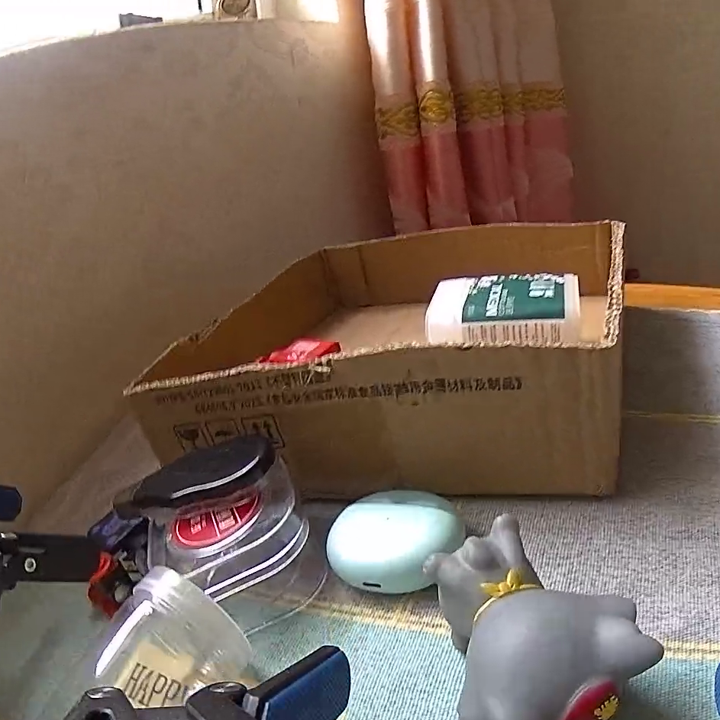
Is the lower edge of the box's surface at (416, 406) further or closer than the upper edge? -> Further.
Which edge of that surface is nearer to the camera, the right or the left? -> Right.
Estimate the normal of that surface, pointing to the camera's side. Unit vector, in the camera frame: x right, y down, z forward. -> [-0.35, 0.45, -0.82]
